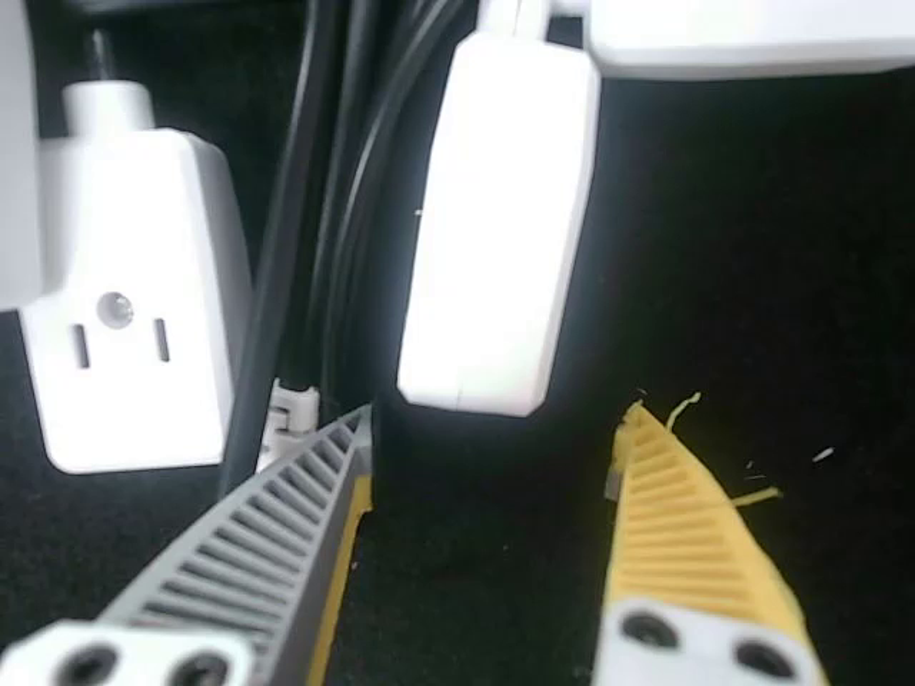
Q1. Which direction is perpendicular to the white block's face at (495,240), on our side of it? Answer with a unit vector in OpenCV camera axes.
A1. x=0.00, y=0.17, z=-0.99

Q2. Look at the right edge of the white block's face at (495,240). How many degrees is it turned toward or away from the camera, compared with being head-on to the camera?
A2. away from the camera by 3°

